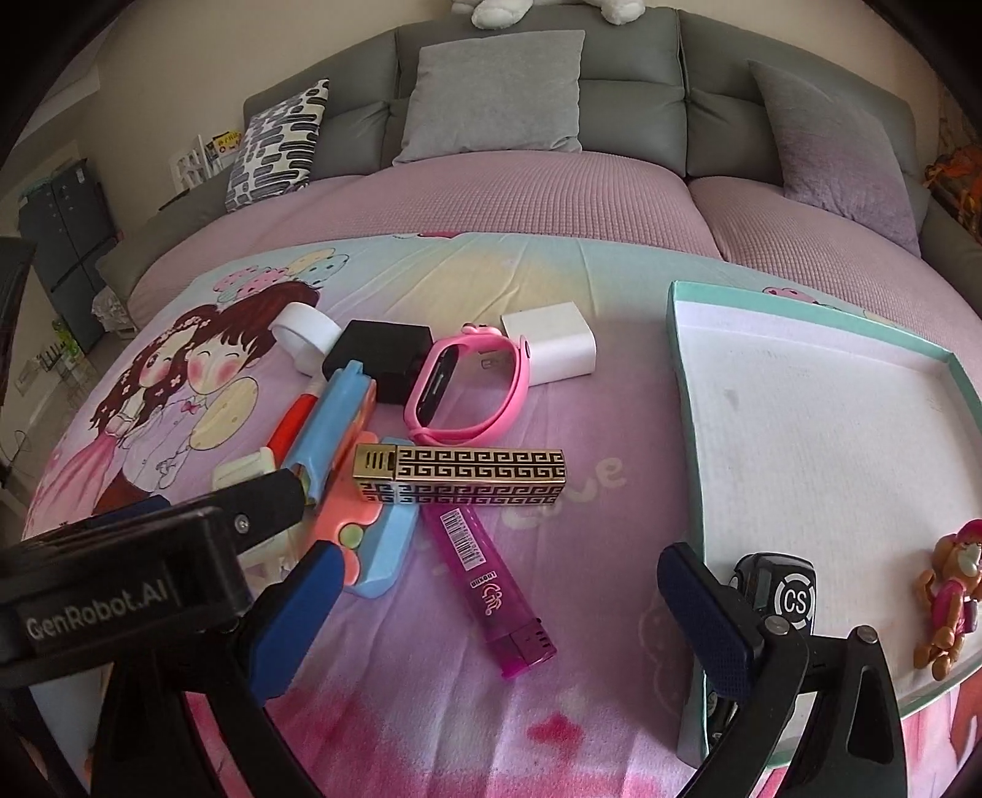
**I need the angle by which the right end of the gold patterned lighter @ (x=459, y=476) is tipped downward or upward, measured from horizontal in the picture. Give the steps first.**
Ends: right (x=565, y=479); left (x=353, y=471)
Result: 2° down

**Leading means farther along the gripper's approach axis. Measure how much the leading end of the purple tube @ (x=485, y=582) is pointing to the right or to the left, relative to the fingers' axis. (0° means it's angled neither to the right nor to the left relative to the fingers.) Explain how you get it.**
Ends: upper (x=440, y=495); lower (x=533, y=666)
Axis, lower to upper (right, down, forward): (-0.44, -0.58, 0.69)
Fingers: (0.01, -0.17, 0.99)
Result: 30° left

